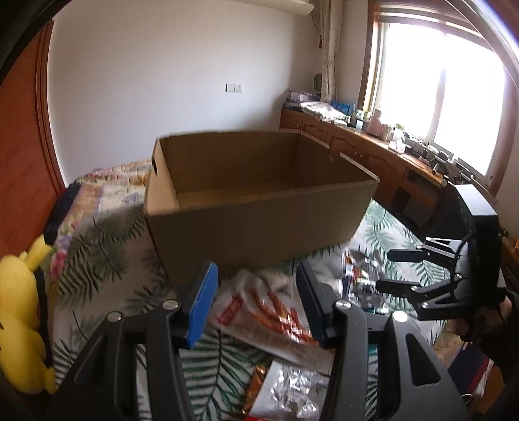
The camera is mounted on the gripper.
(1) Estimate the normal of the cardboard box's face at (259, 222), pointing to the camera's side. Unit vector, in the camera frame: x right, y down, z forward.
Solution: x=0.39, y=0.61, z=-0.69
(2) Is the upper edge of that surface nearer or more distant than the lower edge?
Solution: Nearer
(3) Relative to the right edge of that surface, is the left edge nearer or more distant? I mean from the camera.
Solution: Nearer
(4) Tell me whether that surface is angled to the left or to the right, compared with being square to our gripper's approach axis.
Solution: Right
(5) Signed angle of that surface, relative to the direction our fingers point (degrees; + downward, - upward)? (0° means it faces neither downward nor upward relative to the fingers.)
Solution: 27
